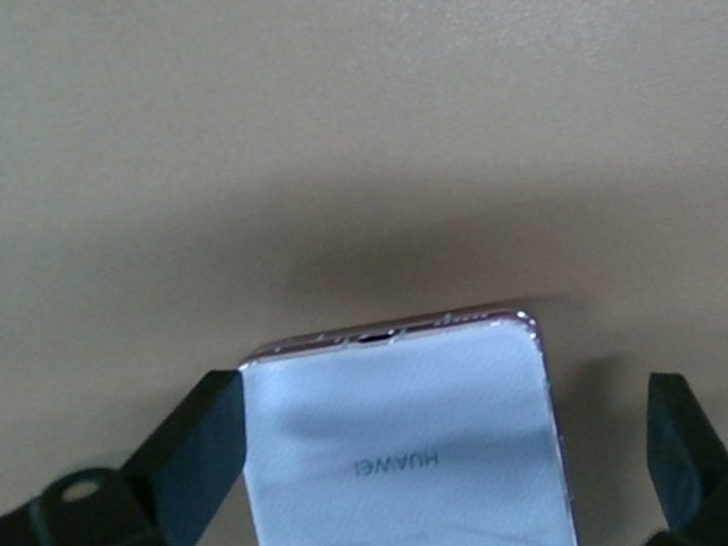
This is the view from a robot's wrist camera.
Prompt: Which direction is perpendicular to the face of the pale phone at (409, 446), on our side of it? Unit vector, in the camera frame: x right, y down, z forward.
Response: [-0.15, 0.24, -0.96]

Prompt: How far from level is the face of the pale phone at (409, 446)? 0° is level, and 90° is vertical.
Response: 1 deg

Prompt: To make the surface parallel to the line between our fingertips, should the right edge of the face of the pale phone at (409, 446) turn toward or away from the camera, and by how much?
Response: Turn it 2 deg toward the camera

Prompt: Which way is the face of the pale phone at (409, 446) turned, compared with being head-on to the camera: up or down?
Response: Down

